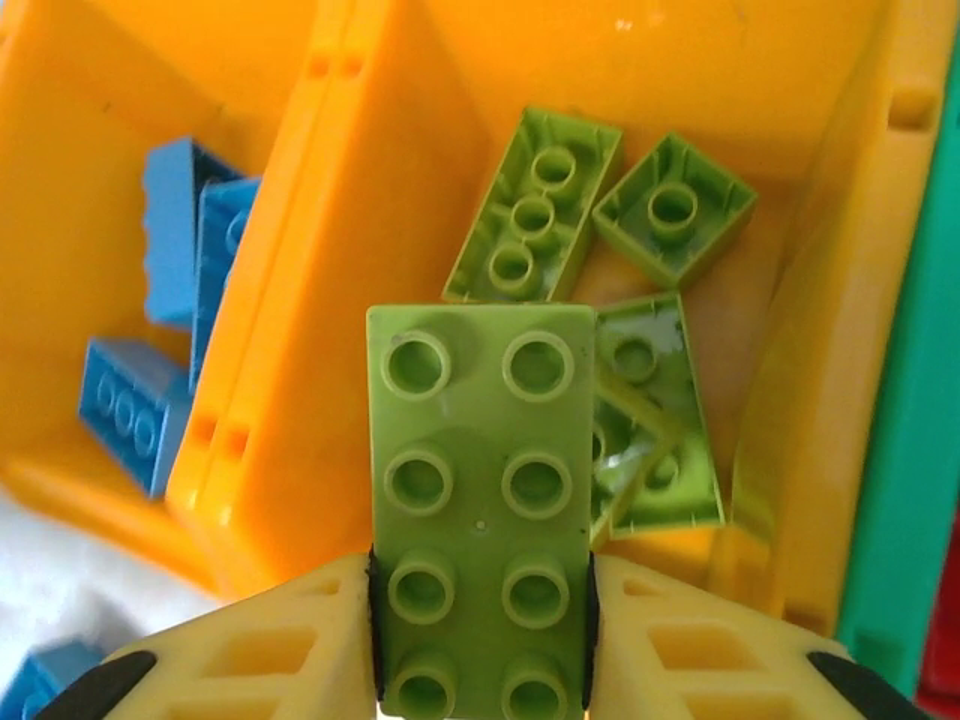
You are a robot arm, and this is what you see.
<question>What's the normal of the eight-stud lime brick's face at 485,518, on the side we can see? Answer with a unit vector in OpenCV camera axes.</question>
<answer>x=-0.05, y=0.07, z=-1.00</answer>
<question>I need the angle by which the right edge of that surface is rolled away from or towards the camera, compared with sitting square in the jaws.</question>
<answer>3 degrees towards the camera</answer>
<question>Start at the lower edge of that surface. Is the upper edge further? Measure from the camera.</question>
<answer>No</answer>
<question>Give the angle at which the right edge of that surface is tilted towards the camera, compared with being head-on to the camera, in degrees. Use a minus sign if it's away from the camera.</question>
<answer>3</answer>
